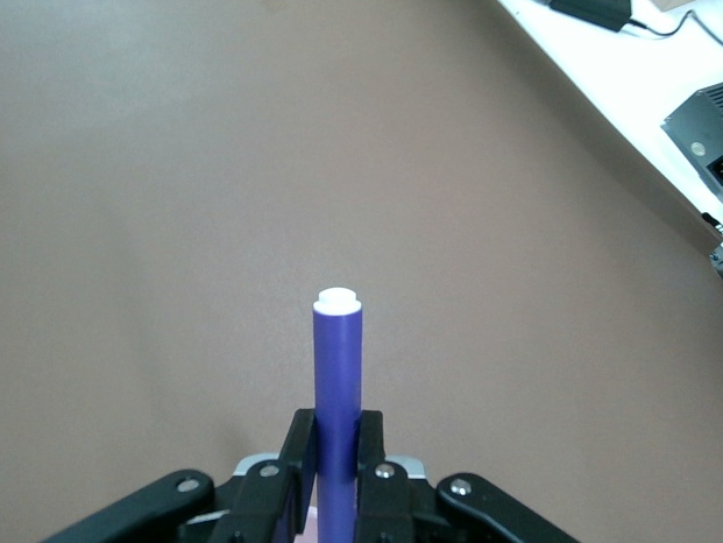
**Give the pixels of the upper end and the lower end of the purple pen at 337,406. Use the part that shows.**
338,288 and 337,542

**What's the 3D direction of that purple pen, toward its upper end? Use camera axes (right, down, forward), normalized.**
[0.01, -0.98, -0.18]

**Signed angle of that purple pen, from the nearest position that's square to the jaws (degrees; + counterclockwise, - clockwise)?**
-2

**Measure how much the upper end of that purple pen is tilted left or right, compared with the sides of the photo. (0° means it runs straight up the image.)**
0°

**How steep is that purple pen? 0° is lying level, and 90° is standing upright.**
34°

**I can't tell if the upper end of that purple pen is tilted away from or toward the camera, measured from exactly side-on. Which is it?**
toward

